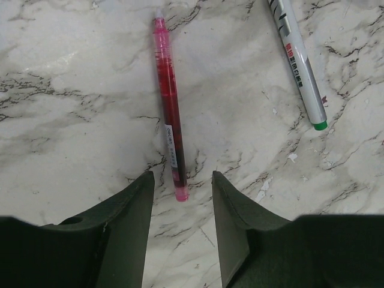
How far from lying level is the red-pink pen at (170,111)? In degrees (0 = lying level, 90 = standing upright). 2 degrees.
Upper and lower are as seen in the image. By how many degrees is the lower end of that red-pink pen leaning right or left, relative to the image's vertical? 8 degrees right.
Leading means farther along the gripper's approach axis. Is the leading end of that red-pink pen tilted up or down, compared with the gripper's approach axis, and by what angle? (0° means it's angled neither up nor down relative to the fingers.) 64 degrees up.
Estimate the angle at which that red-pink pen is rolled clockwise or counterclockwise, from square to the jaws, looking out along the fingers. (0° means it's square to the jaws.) 6 degrees counterclockwise.
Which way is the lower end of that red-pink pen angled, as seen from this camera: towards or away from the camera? Away.
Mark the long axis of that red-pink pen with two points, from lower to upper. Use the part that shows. (183,201) and (157,9)
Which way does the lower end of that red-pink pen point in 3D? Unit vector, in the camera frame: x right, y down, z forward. [0.10, 0.91, 0.39]
